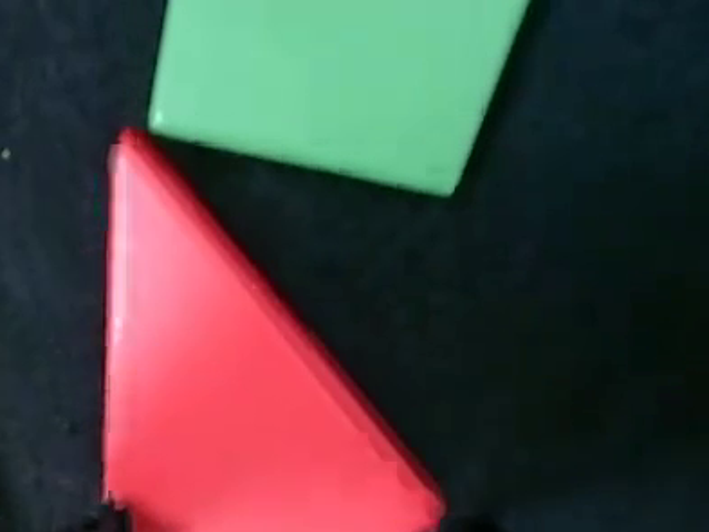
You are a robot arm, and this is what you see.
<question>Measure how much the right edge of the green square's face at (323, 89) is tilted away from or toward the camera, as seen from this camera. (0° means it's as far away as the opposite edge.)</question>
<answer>Away from the camera by 6 degrees.</answer>
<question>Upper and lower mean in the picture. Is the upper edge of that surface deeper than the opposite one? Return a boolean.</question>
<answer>False</answer>
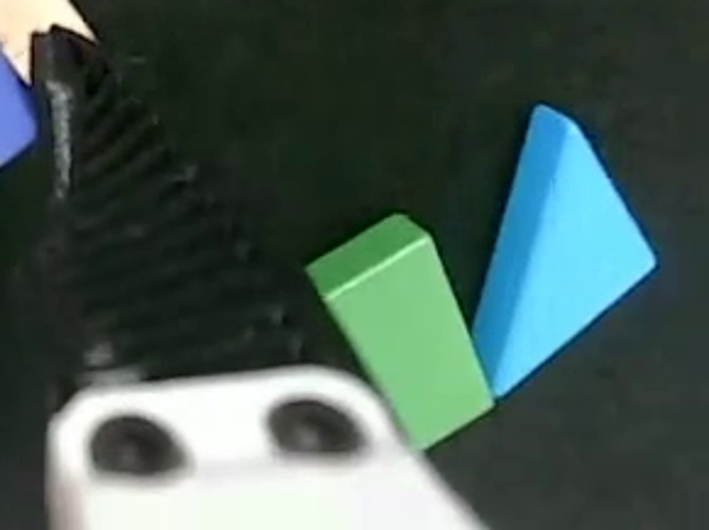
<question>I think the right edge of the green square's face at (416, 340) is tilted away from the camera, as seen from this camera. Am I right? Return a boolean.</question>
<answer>True</answer>
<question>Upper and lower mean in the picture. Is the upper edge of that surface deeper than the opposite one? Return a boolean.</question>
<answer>False</answer>
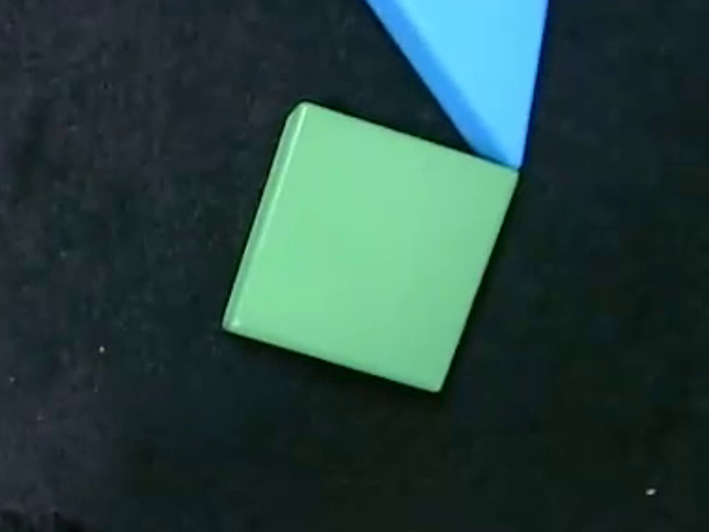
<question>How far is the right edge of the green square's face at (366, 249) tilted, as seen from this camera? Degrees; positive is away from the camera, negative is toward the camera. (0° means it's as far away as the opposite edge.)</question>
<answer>16</answer>
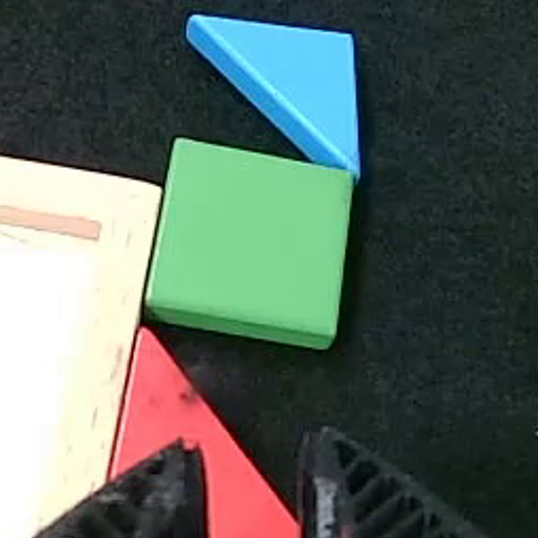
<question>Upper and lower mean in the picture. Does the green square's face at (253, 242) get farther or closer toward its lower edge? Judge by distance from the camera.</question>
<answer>Closer.</answer>
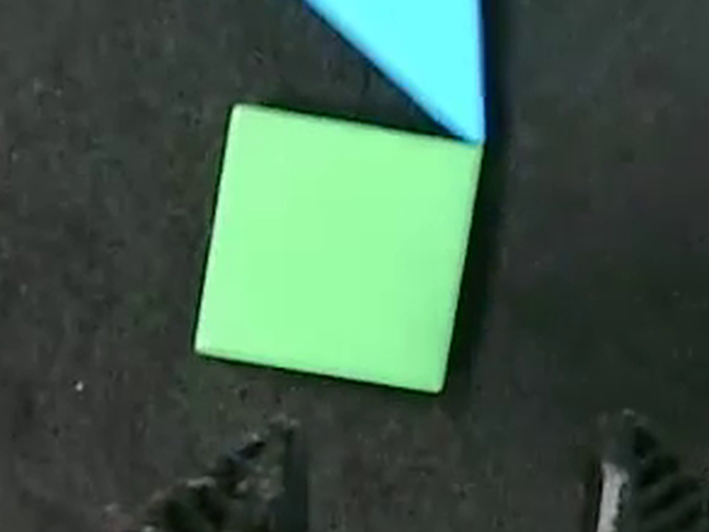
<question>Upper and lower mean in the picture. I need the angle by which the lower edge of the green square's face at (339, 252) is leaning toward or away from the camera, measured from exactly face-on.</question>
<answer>0 degrees.</answer>
